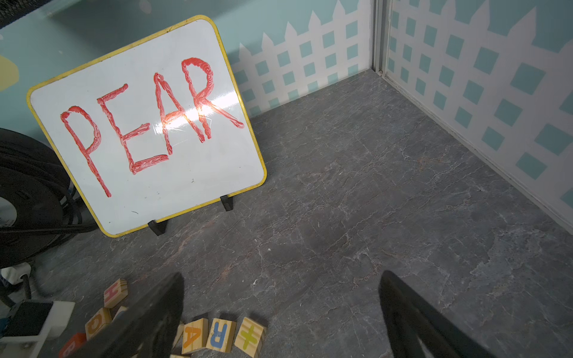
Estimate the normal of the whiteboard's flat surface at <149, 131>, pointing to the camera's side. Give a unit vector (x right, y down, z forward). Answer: (0.04, 0.27, -0.96)
